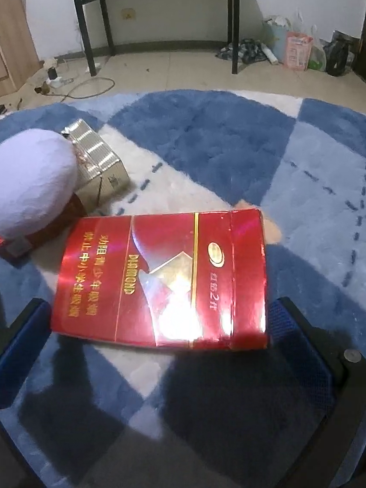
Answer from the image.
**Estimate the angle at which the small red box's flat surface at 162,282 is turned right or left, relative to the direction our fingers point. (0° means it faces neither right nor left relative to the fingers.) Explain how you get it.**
Normal (right, down, forward): (-0.10, -0.40, -0.91)
Fingers: (-0.09, -0.32, 0.94)
Result: 14 degrees left

